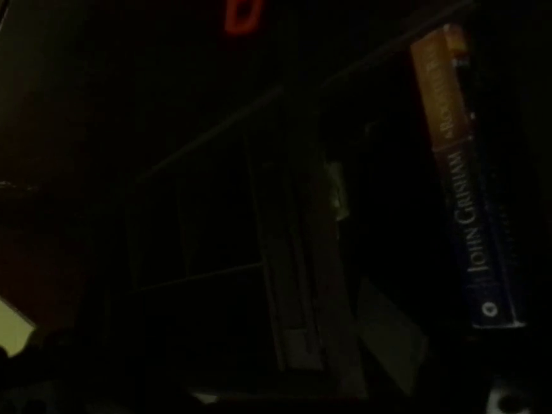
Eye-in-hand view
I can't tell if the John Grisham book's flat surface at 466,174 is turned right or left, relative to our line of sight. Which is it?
left

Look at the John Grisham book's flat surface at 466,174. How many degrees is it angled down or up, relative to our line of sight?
0 degrees

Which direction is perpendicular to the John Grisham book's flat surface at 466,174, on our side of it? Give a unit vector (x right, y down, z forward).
x=-0.76, y=0.04, z=-0.65

